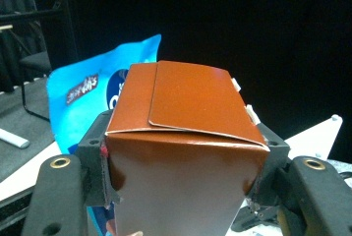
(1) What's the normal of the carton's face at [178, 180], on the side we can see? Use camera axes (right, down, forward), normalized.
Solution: x=0.05, y=0.53, z=-0.84
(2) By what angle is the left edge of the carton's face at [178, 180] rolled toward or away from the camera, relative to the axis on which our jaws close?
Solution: away from the camera by 2°
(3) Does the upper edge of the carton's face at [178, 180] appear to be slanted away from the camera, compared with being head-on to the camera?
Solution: no
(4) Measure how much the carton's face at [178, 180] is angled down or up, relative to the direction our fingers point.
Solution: down by 14°
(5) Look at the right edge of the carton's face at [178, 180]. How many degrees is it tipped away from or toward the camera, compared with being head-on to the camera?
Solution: away from the camera by 4°
